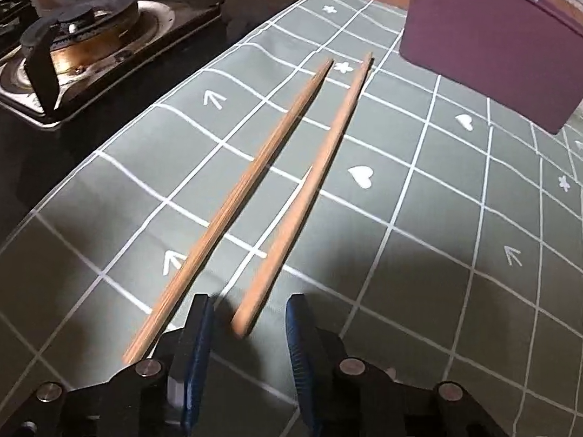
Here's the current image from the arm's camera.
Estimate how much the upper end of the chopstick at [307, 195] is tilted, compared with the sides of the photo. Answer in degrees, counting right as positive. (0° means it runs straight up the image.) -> 26
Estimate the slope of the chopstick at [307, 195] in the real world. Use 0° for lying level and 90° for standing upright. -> 0°
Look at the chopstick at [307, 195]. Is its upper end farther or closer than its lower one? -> farther
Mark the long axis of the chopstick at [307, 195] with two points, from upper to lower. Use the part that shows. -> [371, 53] and [235, 334]
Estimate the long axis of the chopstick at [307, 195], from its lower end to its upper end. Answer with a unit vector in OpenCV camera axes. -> [0.38, -0.75, 0.54]
